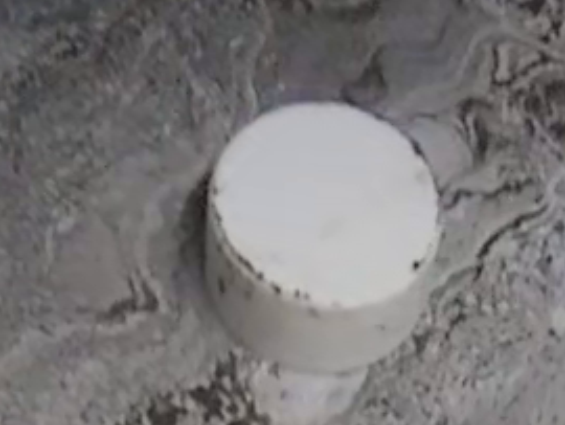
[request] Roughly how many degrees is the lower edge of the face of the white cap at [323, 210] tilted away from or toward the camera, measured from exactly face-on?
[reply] Toward the camera by 47°.
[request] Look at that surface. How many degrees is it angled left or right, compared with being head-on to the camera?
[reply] Right by 7°.
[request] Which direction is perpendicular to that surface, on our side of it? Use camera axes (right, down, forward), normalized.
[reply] x=0.06, y=-0.73, z=-0.68
